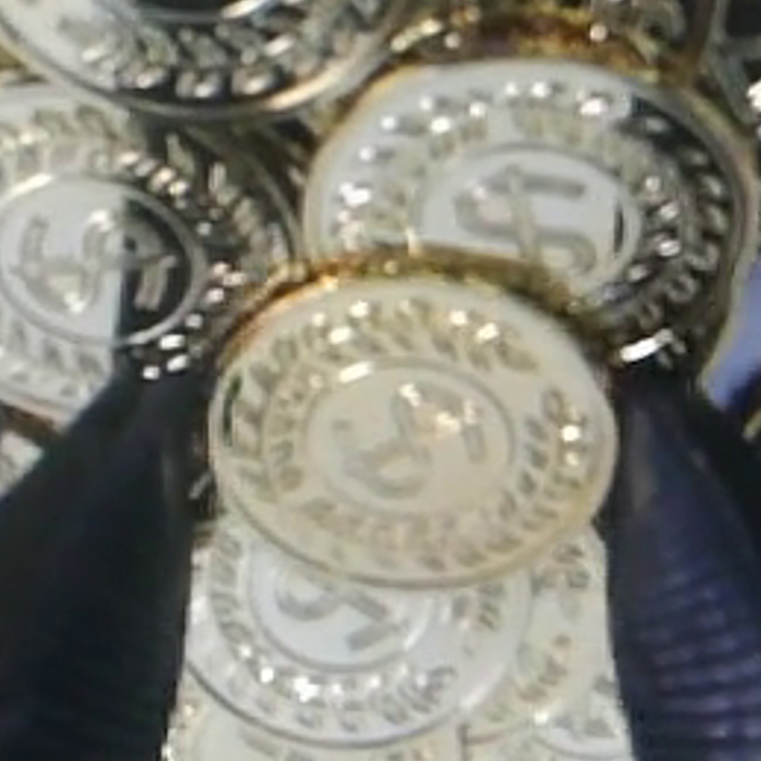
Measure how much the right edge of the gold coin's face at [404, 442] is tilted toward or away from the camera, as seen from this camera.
6 degrees toward the camera
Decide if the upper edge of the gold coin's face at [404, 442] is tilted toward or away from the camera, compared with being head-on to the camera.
toward the camera
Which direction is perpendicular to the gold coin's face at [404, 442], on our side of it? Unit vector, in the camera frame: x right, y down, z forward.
(-0.10, 0.58, -0.81)
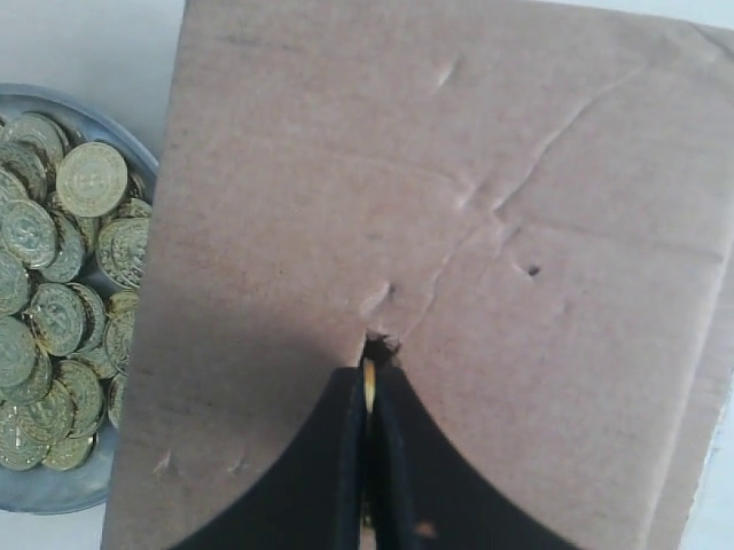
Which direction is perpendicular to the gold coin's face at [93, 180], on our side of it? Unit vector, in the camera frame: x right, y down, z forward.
(-0.18, -0.02, -0.98)
